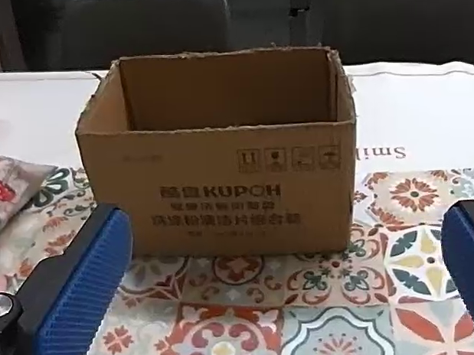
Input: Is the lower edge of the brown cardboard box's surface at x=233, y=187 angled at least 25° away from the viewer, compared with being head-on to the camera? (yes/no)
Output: yes
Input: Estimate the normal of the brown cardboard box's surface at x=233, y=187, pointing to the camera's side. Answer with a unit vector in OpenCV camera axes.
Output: x=-0.07, y=0.63, z=-0.77
